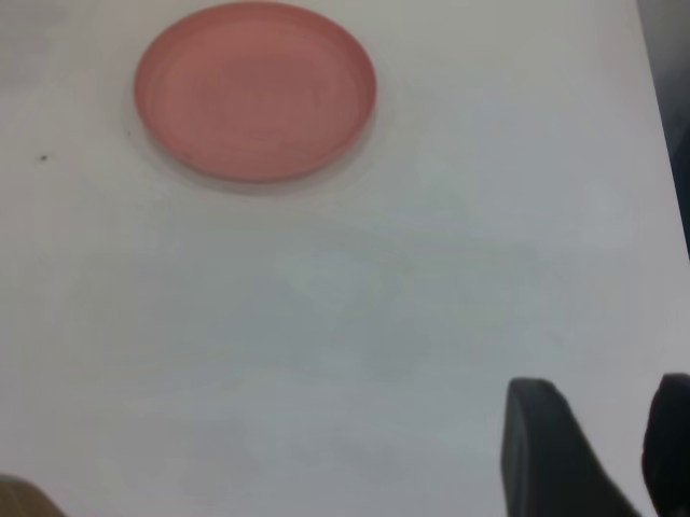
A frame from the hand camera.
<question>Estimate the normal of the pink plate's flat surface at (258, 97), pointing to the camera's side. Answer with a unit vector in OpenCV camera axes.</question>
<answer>x=0.06, y=-0.50, z=-0.87</answer>
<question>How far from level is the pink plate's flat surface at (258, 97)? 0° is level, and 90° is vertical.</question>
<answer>1°.</answer>
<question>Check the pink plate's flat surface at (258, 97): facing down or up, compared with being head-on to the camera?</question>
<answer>Up.</answer>
